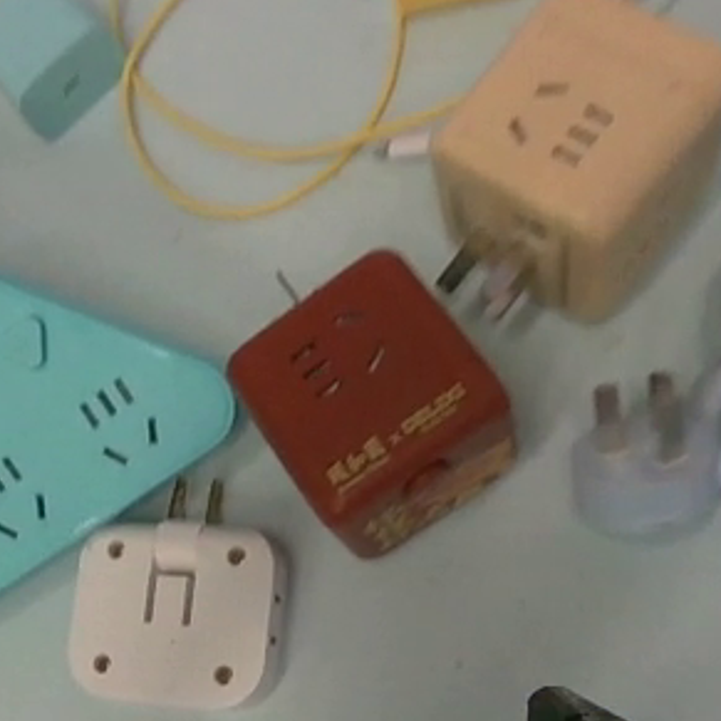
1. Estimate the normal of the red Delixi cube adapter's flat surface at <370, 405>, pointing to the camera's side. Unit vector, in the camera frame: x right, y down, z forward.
[-0.17, -0.40, -0.90]
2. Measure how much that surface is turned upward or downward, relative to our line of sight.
up by 21 degrees
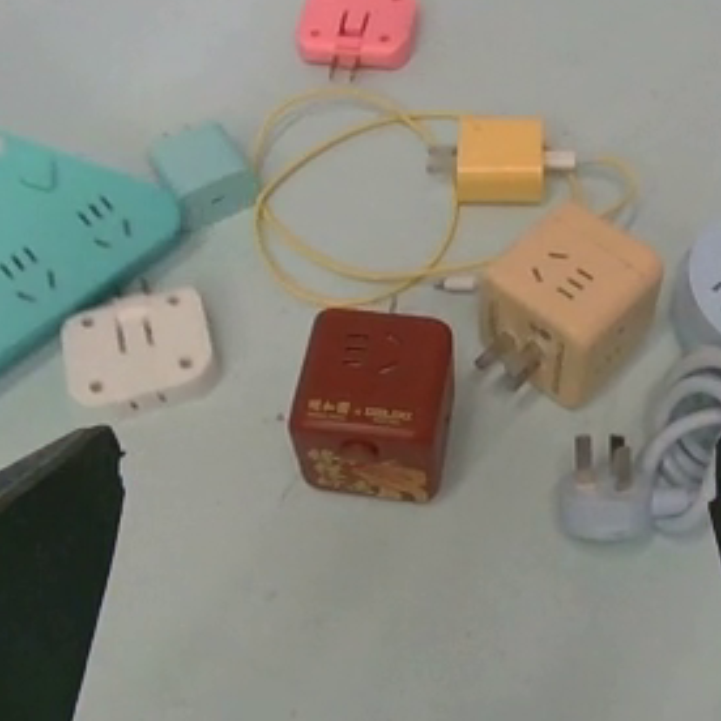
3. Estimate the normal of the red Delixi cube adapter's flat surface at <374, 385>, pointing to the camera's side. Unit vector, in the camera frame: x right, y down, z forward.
[-0.11, -0.55, -0.83]
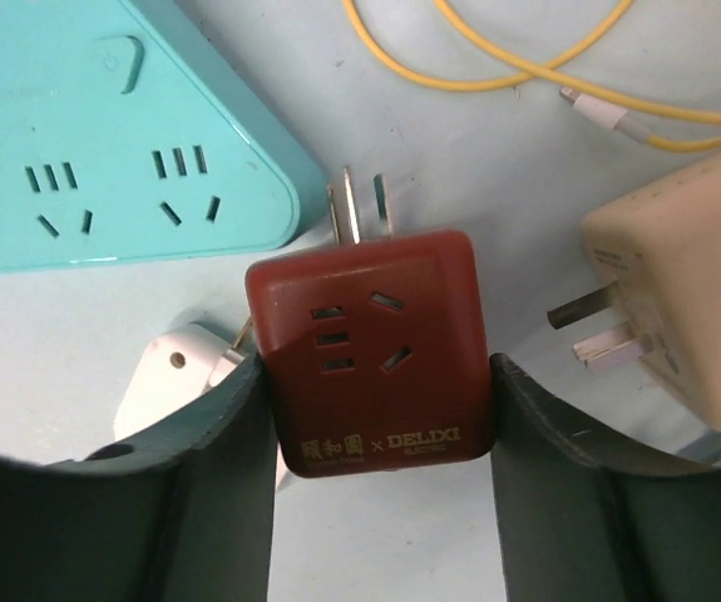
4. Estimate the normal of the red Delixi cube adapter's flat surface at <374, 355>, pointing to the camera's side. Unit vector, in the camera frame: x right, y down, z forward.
[-0.13, 0.16, -0.98]
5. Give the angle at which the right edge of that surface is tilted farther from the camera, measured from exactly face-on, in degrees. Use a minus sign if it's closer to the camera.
-6
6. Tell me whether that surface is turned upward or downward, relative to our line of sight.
down
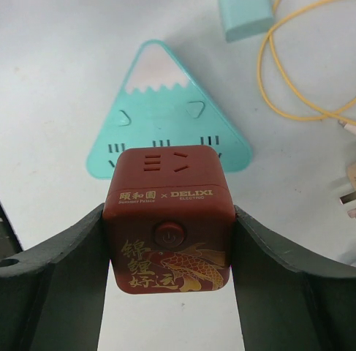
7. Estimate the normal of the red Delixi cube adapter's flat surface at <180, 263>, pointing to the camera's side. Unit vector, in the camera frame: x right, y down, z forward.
[0.02, 0.45, -0.89]
